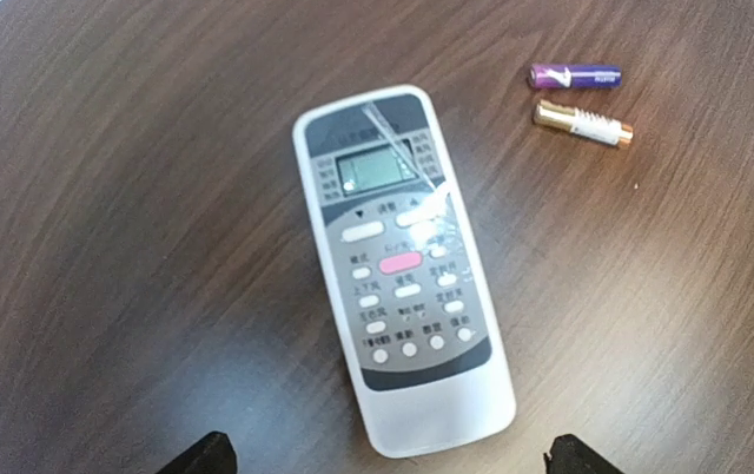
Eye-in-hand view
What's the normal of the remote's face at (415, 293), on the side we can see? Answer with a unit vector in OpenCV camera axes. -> x=-0.10, y=-0.13, z=-0.99
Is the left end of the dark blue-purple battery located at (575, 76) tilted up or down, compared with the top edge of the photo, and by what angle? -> 1 degree up
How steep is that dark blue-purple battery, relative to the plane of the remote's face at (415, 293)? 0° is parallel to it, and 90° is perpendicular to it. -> 1 degree
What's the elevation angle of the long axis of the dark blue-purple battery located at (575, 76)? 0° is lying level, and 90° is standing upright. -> 1 degree
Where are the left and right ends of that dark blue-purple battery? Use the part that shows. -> (529, 75) and (621, 77)
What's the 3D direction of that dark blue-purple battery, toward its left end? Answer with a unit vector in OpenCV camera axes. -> x=-0.99, y=0.11, z=0.06
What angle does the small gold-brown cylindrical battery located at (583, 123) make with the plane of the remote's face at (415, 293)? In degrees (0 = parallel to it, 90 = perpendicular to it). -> 1 degree
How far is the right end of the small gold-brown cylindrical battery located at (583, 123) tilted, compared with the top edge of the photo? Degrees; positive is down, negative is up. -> 16
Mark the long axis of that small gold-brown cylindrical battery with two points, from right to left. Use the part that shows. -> (632, 139) and (534, 110)
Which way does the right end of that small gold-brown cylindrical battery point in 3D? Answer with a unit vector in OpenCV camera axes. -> x=0.97, y=0.21, z=-0.15
